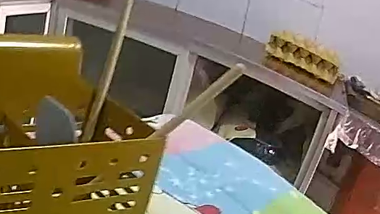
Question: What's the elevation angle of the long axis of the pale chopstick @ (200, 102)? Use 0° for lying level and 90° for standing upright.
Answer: 57 degrees

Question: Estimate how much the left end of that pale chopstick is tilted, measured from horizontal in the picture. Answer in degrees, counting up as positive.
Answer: -39

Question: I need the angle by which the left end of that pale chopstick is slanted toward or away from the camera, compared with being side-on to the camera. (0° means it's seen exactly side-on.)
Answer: Away by 7 degrees

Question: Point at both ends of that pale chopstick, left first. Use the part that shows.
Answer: (155, 137) and (243, 66)

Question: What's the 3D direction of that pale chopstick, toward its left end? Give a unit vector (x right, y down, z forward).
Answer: x=-0.79, y=0.60, z=0.14

